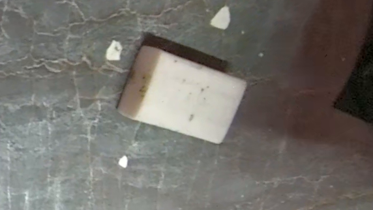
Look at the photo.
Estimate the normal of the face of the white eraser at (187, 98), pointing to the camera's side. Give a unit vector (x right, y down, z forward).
x=0.74, y=0.30, z=-0.61
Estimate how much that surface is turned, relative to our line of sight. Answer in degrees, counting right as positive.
51
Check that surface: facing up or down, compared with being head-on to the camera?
down
